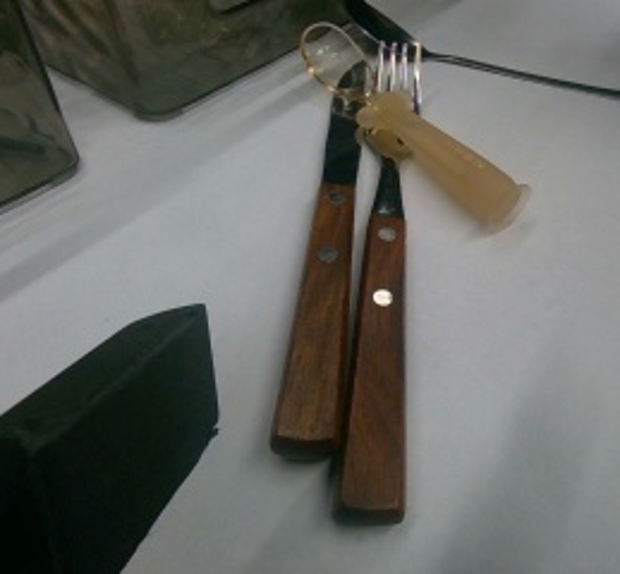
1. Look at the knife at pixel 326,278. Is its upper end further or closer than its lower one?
Further.
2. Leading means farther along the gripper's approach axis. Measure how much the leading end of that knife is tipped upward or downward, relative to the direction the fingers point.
Up by 29 degrees.
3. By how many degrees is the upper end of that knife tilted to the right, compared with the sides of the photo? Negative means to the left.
7
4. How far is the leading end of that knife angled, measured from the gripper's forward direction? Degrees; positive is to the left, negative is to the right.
2
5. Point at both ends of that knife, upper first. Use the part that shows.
348,98 and 305,459
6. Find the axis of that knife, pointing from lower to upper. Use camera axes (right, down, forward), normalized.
[0.11, -0.73, 0.68]
